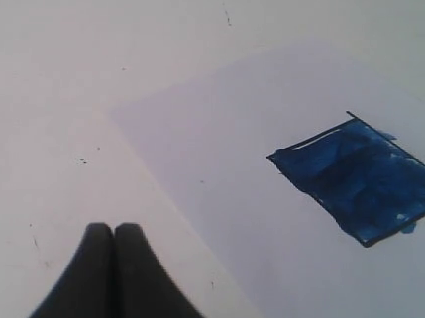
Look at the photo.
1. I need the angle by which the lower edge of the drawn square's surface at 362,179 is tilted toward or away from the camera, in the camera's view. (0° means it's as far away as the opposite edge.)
46° toward
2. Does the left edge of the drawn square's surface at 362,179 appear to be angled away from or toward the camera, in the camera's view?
toward
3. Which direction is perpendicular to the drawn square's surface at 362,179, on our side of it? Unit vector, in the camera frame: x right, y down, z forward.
(0.12, -0.71, -0.69)
